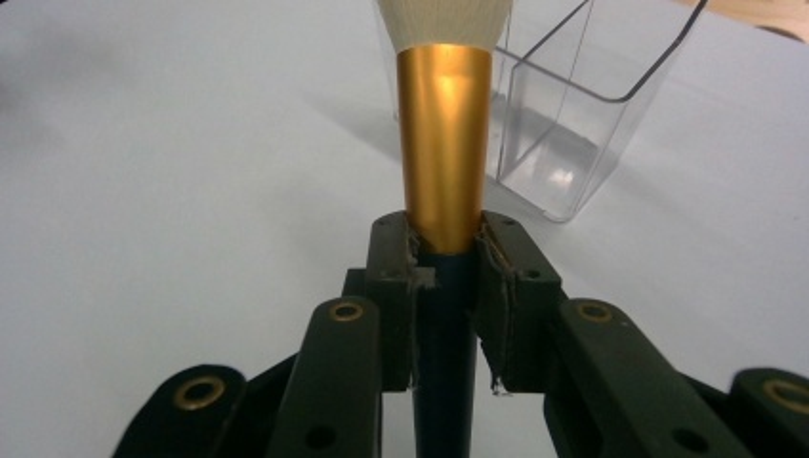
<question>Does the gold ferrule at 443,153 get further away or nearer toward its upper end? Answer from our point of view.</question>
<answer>Nearer</answer>
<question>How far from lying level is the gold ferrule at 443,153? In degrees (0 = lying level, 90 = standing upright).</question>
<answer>46 deg</answer>
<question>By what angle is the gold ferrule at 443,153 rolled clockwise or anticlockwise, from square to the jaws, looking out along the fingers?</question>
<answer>2 deg anticlockwise</answer>
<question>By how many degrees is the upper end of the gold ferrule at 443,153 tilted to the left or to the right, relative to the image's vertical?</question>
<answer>0 deg</answer>
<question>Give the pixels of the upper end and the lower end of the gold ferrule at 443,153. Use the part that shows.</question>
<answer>444,45 and 443,252</answer>
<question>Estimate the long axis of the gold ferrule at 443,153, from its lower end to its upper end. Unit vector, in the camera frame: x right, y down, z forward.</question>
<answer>x=-0.02, y=-0.95, z=-0.31</answer>
